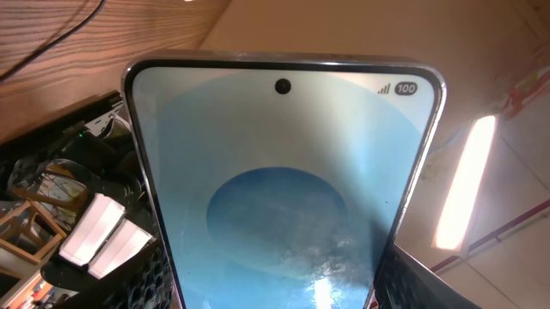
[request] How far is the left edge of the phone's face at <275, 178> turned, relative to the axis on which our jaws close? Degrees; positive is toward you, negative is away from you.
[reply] -2
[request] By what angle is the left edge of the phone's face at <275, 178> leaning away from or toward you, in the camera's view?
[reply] Away from me by 2 degrees.
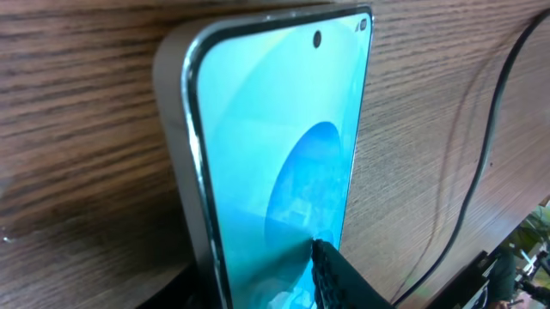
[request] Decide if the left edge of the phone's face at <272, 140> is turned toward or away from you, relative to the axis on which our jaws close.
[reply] Toward me.
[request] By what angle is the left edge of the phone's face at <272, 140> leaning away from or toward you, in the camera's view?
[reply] Toward me by 44 degrees.
